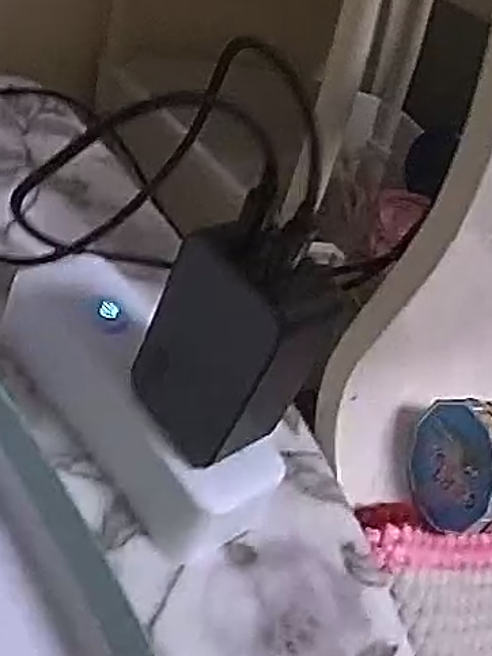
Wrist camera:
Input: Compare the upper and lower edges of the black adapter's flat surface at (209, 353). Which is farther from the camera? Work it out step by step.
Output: Normal (right, down, forward): (-0.58, 0.26, -0.78)
Result: lower
